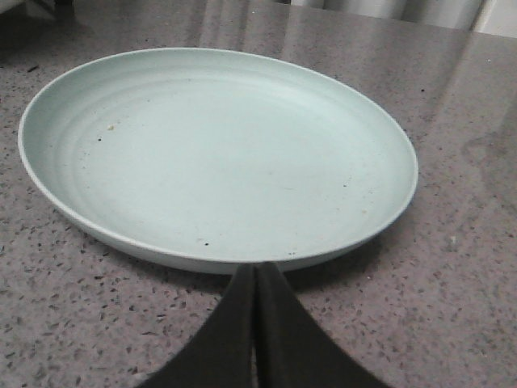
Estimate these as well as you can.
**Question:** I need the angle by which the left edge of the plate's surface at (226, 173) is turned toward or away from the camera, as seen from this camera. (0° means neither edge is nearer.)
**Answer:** toward by 7 degrees

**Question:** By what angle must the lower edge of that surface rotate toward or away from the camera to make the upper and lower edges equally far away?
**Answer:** turn it away from the camera by 52 degrees

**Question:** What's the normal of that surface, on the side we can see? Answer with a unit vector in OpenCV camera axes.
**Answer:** [0.13, -0.75, -0.65]

